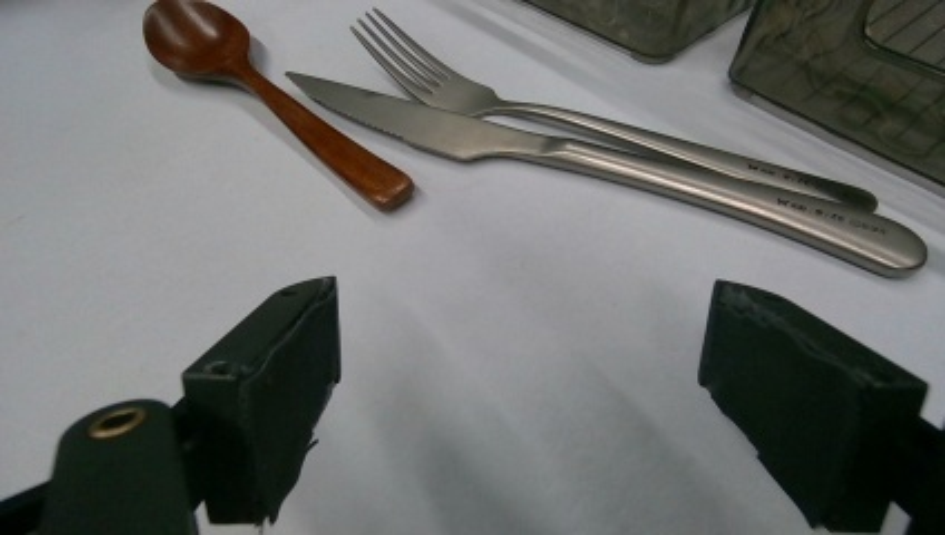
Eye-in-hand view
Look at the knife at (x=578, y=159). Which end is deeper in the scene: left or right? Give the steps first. Ends: left (x=286, y=90); right (x=933, y=245)
Axis, right to left (right, down, forward): x=-0.90, y=-0.30, z=0.31
Result: the left end
